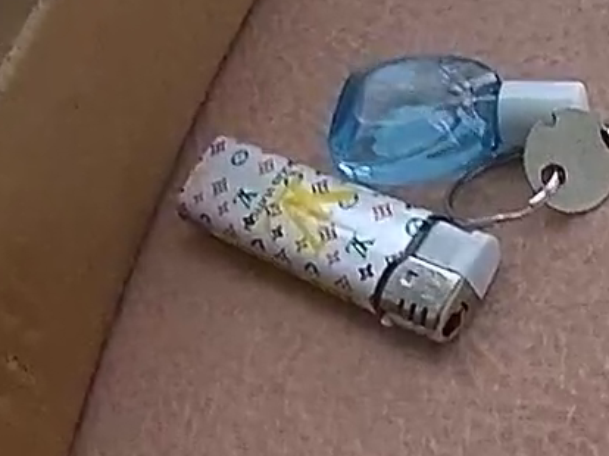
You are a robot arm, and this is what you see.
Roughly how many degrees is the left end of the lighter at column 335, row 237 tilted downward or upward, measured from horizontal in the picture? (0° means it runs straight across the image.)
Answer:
25 degrees up
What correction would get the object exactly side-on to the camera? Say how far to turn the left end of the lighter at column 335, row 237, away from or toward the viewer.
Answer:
turn it 39 degrees toward the viewer
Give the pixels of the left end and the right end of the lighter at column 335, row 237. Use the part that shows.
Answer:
column 189, row 168 and column 483, row 304
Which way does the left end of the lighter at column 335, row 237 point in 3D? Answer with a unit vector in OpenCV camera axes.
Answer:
(-0.70, -0.32, 0.64)
